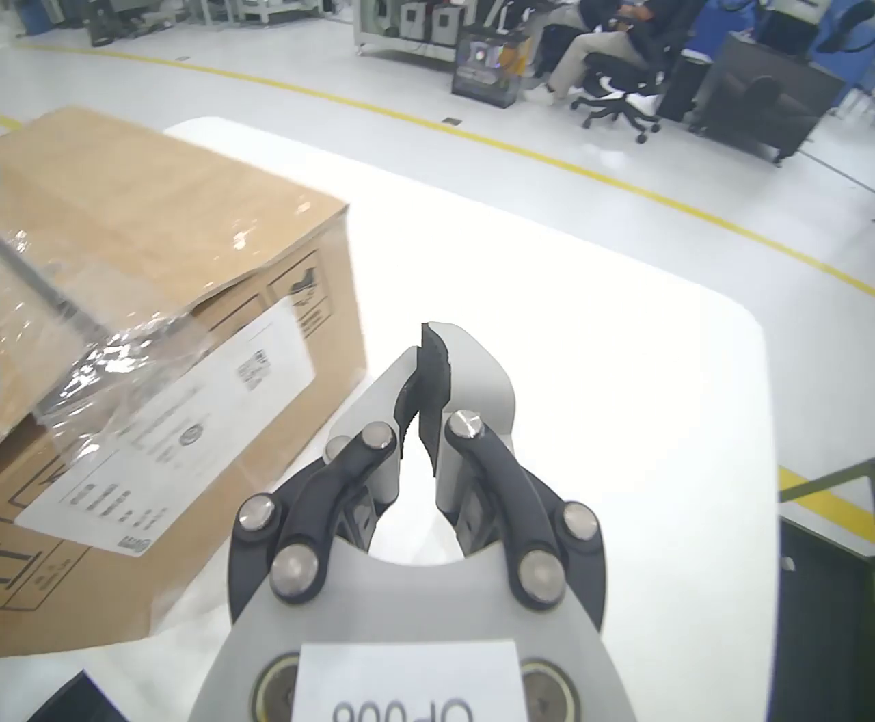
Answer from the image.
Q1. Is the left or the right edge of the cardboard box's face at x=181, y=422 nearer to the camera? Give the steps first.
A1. Normal (right, down, forward): (0.86, 0.45, -0.24)
Result: left

